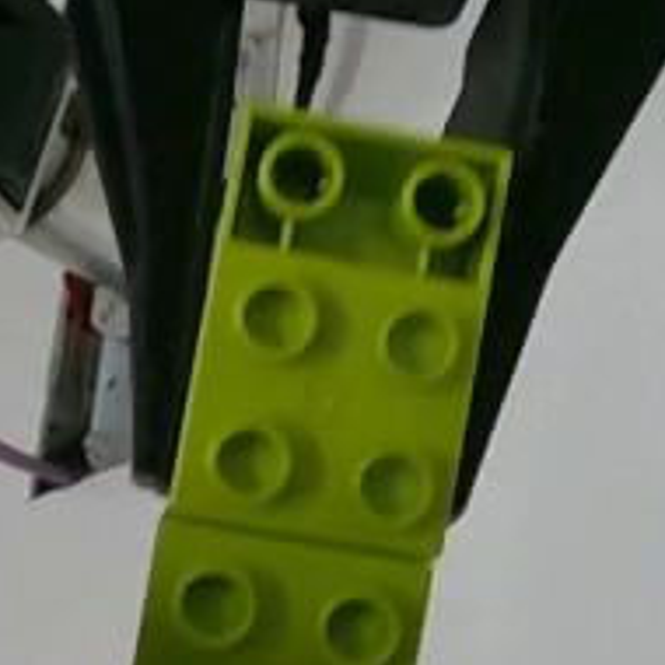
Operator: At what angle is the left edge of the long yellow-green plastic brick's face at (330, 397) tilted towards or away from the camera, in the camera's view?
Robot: 7 degrees towards
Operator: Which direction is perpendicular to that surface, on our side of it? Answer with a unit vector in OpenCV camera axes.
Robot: [0.12, 0.01, -0.99]
